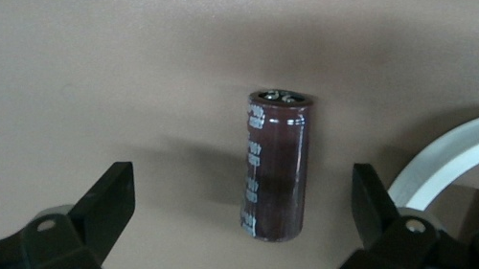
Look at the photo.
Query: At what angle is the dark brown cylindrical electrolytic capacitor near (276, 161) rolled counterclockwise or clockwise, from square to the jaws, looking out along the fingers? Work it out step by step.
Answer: Ends: upper (280, 90); lower (273, 241)
Axis, lower to upper (right, down, forward): [0.03, -0.95, -0.32]
Fingers: [0.07, -0.32, 0.94]
Result: 4 degrees clockwise.
